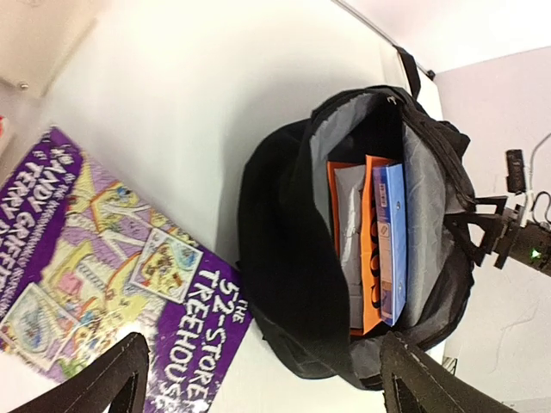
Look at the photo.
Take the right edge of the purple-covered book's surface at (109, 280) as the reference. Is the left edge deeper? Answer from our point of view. no
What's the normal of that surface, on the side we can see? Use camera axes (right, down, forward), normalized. x=0.65, y=-0.09, z=-0.76
